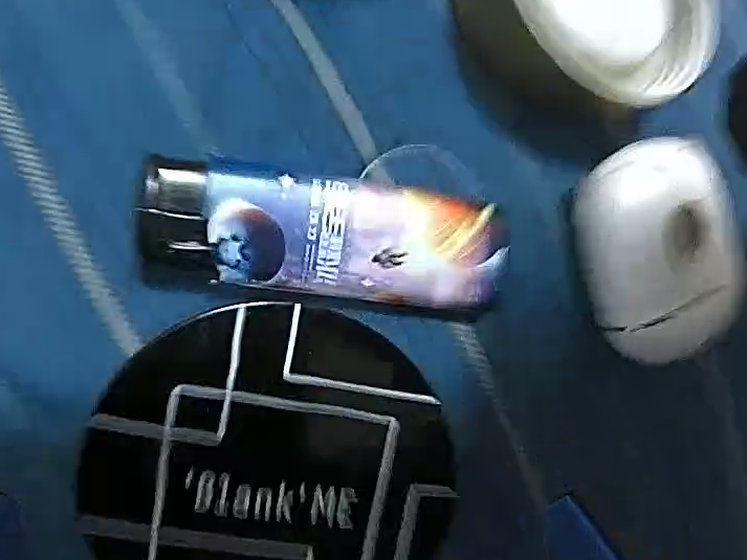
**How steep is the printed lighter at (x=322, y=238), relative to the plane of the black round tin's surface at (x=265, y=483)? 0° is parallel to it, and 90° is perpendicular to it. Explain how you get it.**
Ends: right (x=506, y=269); left (x=138, y=210)
Axis, left to right (right, down, forward): x=0.94, y=0.14, z=0.30
Other normal: x=0.28, y=0.04, z=-0.96
Result: 1 degree.

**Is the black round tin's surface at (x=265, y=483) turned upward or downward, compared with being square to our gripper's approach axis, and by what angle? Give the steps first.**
Normal (right, down, forward): x=0.28, y=0.04, z=-0.96
Fingers: x=-0.15, y=-0.23, z=0.96
Result: 11 degrees upward.

